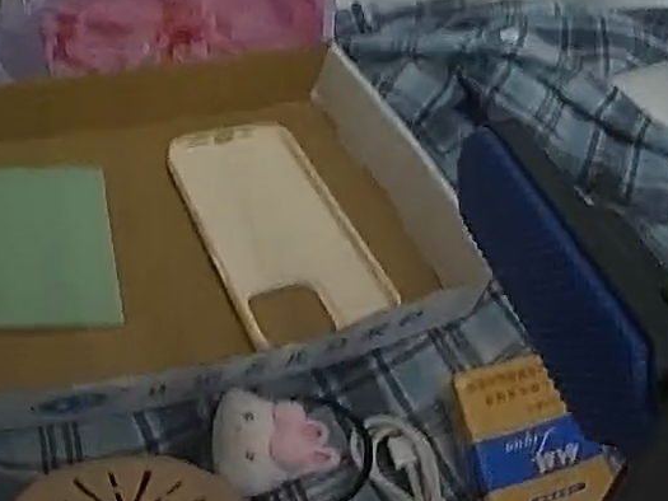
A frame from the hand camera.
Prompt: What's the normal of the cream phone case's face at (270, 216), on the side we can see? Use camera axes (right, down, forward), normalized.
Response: [0.22, -0.61, -0.76]

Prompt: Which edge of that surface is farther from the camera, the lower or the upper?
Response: Upper

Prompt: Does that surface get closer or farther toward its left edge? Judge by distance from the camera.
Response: Closer

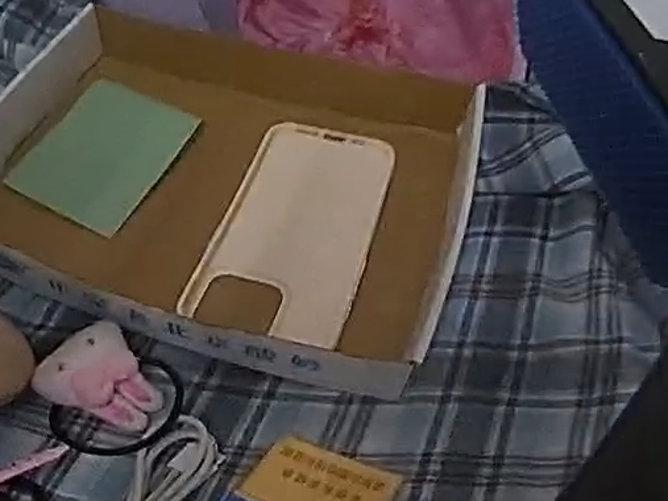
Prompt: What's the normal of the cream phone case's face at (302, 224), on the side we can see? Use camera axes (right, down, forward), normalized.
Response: [0.08, -0.56, -0.82]

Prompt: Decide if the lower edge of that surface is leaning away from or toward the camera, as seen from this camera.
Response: Toward

